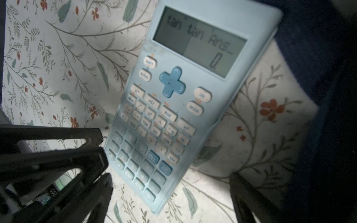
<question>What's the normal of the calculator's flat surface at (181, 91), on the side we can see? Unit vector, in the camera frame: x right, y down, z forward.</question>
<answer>(-0.35, 0.12, -0.93)</answer>
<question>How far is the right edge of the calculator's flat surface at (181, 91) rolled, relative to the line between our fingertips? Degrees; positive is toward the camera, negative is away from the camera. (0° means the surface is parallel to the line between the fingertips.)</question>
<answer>24</answer>
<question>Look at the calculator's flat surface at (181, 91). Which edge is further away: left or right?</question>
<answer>The left edge.</answer>
